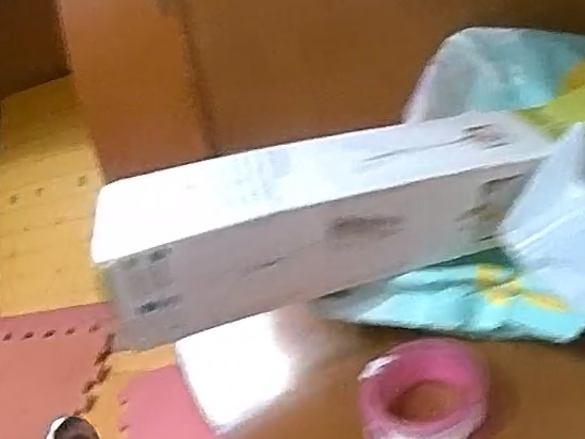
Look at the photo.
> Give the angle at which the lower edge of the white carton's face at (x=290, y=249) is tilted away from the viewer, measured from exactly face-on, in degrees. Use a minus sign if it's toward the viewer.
28
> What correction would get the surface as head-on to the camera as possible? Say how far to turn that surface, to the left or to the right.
turn it left by 11°
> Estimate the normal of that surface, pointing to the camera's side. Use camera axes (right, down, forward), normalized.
(0.16, 0.42, -0.89)
